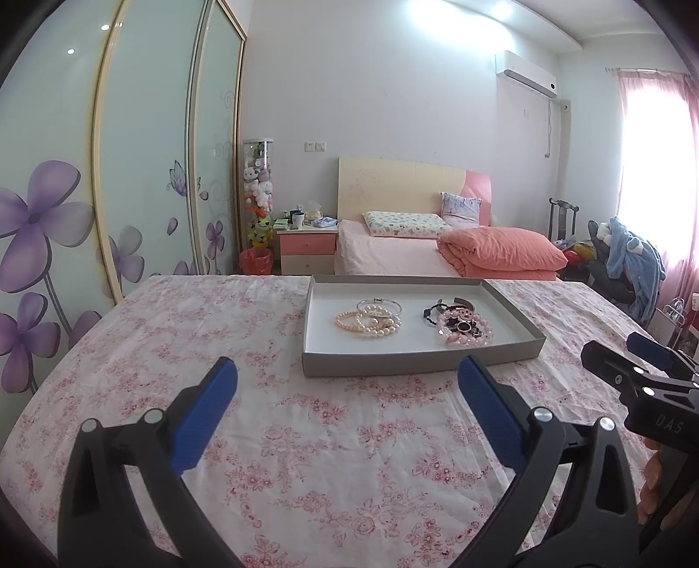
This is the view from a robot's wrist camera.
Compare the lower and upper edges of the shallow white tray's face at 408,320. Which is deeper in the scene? upper
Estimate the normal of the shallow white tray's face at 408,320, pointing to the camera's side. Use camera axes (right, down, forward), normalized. (0.04, -0.89, -0.45)
